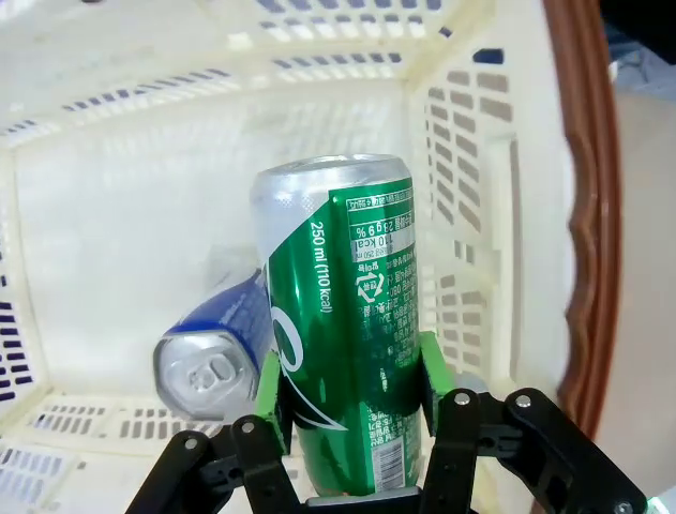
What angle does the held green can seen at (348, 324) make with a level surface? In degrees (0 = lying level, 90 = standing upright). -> 3°
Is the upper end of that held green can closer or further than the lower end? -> closer
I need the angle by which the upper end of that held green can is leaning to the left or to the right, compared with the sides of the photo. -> left by 6°
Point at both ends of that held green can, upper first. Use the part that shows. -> (329, 155) and (367, 494)
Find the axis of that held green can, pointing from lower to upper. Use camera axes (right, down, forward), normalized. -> x=-0.11, y=-0.97, z=-0.22
